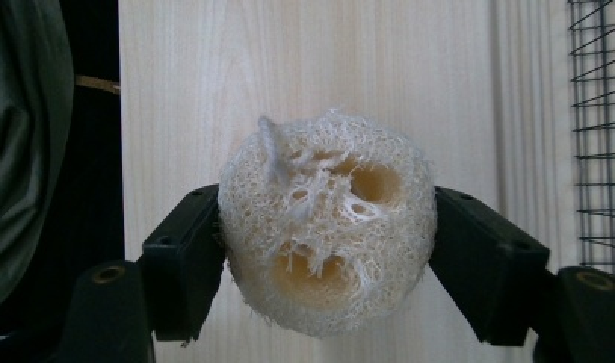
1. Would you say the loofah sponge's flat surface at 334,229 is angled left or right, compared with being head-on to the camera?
Right.
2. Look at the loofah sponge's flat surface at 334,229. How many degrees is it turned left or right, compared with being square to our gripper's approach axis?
2 degrees right.
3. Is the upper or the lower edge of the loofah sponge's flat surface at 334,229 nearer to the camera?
Upper.
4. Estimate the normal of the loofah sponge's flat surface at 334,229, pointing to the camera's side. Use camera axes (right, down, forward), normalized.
(0.08, 0.14, -0.99)
